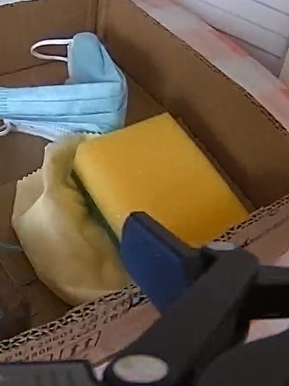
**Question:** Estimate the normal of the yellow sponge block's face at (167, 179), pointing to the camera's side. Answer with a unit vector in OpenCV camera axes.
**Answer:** [0.21, -0.54, -0.82]

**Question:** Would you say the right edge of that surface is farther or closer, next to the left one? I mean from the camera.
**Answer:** Farther

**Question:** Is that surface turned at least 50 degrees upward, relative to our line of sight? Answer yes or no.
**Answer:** No

